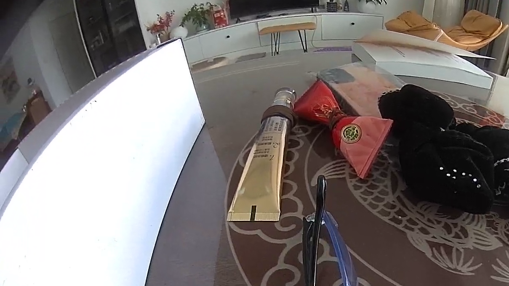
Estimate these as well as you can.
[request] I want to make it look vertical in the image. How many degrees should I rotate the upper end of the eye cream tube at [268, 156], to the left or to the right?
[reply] turn it left by 15 degrees
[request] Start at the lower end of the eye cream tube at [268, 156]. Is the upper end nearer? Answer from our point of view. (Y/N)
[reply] N
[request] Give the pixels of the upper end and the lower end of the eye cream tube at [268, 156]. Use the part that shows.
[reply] [288, 88] and [252, 225]
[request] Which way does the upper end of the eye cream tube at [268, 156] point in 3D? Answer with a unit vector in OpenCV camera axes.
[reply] [0.21, -0.71, 0.67]
